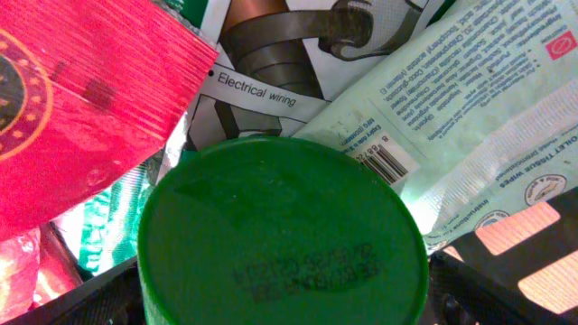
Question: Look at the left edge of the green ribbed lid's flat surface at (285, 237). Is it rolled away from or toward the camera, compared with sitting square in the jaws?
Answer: Toward.

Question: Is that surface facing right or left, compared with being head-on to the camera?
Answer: Right.

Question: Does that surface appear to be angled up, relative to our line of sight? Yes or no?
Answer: Yes.

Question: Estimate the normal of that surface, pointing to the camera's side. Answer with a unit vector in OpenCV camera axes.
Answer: x=0.16, y=-0.60, z=-0.79

